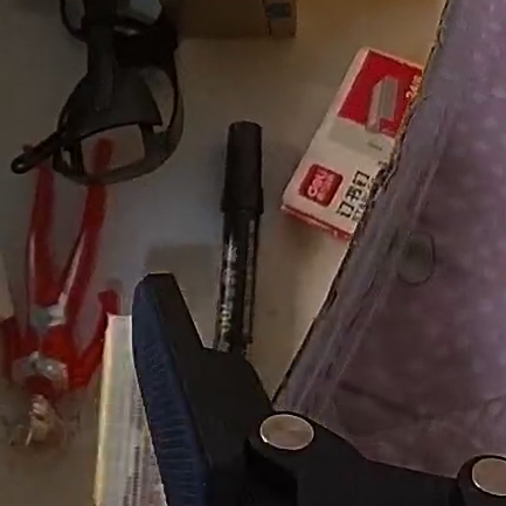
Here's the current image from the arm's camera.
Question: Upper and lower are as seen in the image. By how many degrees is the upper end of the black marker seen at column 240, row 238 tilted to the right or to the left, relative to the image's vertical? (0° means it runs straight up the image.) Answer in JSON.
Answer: {"direction": "right", "degrees": 3}

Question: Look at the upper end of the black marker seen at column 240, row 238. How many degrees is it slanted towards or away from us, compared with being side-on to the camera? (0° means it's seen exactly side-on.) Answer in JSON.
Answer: {"direction": "away", "degrees": 17}

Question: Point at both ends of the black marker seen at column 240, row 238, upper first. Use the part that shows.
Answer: column 243, row 120 and column 232, row 355

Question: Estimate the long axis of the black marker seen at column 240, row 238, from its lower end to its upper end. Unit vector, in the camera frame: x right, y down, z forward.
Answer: x=0.03, y=-0.96, z=0.27

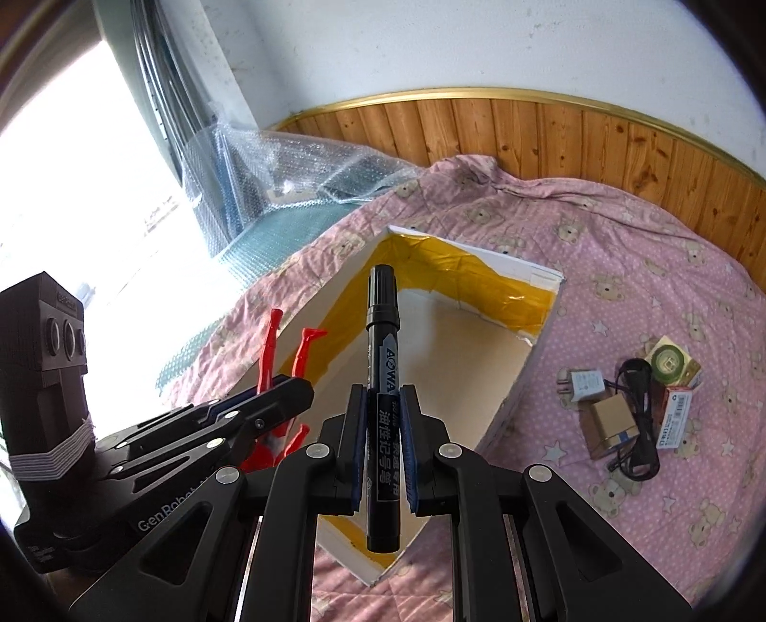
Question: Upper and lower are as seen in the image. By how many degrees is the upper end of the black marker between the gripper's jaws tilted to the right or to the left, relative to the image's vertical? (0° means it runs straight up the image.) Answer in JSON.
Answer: {"direction": "none", "degrees": 0}

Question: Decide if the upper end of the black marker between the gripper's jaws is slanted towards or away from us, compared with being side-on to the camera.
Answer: Away

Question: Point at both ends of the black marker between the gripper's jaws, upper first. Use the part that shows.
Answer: column 382, row 264 and column 383, row 552

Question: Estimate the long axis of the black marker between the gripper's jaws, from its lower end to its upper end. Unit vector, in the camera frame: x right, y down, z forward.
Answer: x=-0.01, y=-0.86, z=0.51

